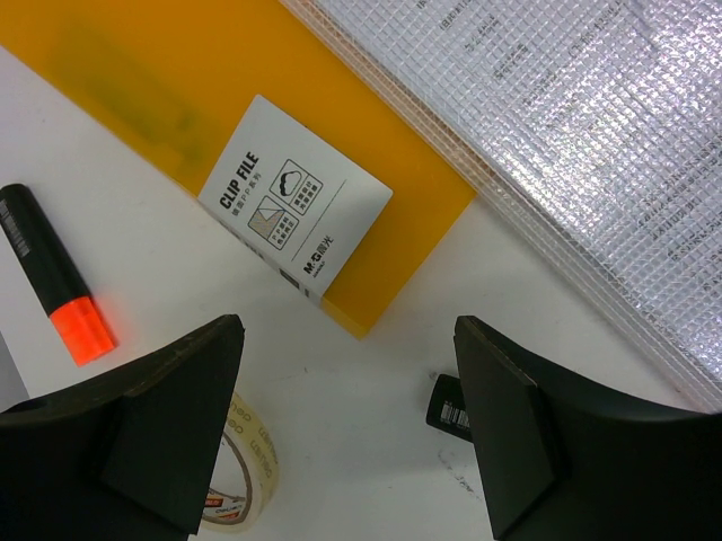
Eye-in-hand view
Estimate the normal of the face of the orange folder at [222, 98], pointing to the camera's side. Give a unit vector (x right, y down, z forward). (-0.32, 0.21, -0.92)
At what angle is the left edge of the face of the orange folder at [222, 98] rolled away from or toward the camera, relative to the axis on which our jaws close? away from the camera by 18 degrees
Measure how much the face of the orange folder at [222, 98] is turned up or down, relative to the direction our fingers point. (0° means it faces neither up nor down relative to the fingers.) up by 37 degrees
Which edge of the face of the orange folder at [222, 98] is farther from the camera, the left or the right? the left edge
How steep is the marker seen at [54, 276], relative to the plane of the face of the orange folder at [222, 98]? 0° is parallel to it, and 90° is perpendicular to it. 2 degrees
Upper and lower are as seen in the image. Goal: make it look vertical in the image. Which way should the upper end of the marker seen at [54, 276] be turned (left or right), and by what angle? turn it right by 29 degrees
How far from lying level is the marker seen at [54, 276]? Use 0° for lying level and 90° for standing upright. 3 degrees
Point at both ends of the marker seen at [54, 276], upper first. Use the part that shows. [4, 186] and [99, 357]
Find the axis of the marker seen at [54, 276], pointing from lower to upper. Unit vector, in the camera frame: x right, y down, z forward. (-0.48, -0.88, 0.00)
